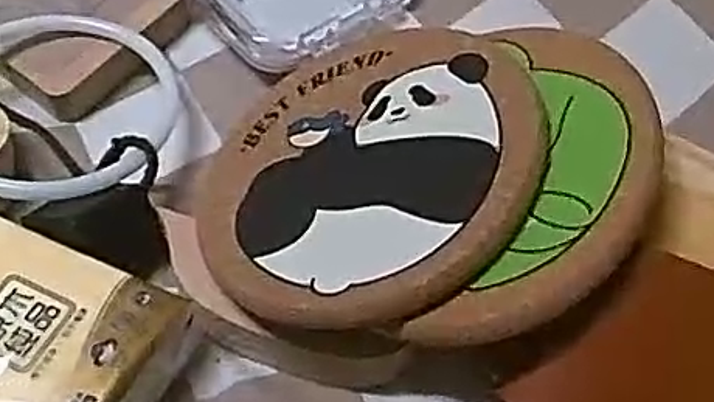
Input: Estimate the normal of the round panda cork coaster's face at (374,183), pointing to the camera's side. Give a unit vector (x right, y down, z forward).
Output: x=-0.30, y=-0.66, z=-0.69
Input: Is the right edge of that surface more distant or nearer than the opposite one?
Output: nearer
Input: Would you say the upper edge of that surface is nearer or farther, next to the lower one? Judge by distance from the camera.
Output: farther
